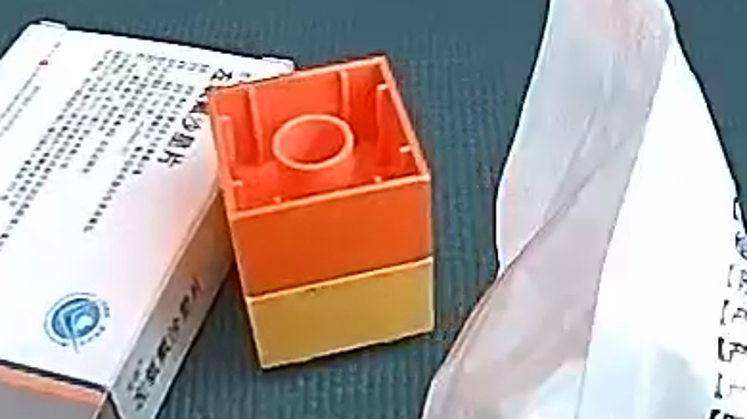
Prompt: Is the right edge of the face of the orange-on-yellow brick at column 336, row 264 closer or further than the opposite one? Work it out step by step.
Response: Normal (right, down, forward): x=0.23, y=0.68, z=-0.69
Result: further

